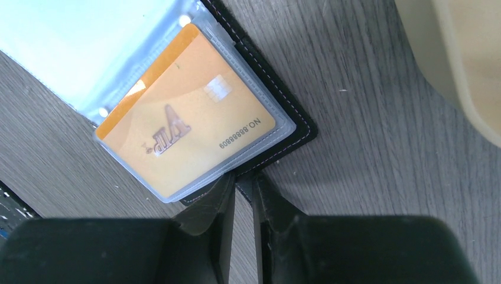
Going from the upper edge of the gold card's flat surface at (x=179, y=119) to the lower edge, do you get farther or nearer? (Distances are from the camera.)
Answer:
Farther.
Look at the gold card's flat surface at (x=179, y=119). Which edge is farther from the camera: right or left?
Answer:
Left.
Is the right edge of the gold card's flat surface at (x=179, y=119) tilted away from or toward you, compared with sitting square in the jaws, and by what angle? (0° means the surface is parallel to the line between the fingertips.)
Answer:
9 deg toward.
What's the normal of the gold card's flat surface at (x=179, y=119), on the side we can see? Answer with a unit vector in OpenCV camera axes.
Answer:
(-0.15, 0.52, -0.84)
